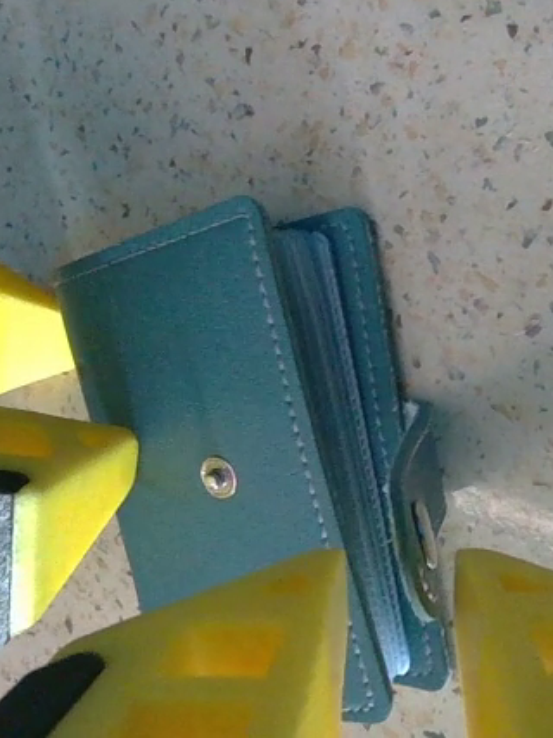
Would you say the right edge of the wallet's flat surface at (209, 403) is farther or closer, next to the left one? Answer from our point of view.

Closer.

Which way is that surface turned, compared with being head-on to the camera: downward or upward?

Downward.

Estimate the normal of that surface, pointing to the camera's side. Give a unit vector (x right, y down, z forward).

x=-0.61, y=0.19, z=-0.77

